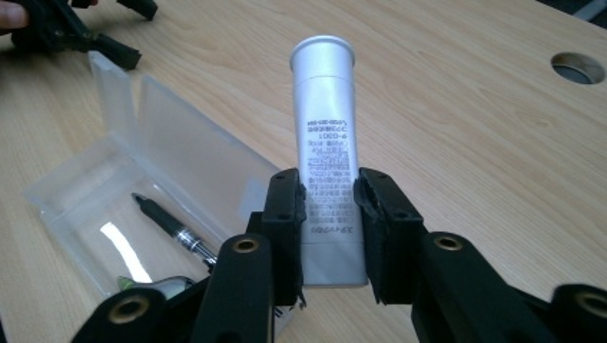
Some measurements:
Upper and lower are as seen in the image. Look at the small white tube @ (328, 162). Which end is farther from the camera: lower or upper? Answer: The upper end.
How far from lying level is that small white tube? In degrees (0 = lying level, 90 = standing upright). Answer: 15 deg.
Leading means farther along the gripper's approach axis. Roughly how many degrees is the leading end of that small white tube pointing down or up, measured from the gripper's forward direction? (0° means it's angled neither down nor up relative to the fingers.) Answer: Up by 55 deg.
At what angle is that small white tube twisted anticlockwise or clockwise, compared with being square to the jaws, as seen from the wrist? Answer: Anticlockwise by 2 deg.
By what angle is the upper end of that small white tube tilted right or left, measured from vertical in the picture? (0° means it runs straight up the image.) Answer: Left by 3 deg.
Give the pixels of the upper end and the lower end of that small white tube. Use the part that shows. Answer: (320, 36) and (335, 286)
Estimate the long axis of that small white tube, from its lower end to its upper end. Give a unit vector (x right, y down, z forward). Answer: (-0.03, -0.96, 0.29)
